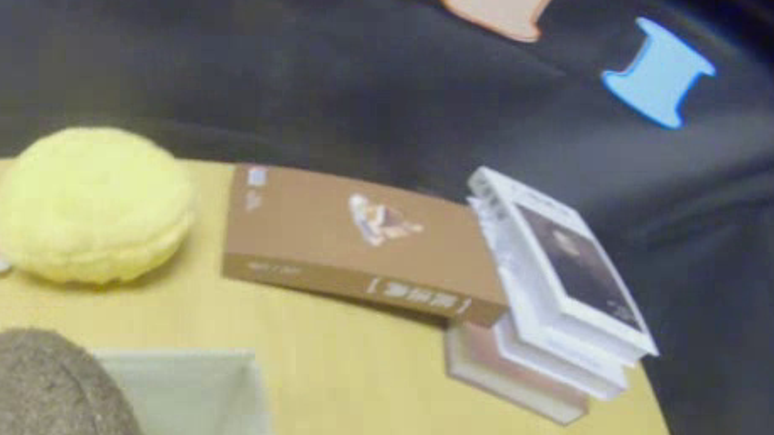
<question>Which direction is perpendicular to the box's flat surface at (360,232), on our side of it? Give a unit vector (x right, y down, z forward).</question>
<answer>[0.31, -0.77, -0.56]</answer>
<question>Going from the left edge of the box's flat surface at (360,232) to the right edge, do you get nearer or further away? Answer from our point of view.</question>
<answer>Further away</answer>
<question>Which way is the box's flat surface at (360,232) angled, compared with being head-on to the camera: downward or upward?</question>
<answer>Upward</answer>
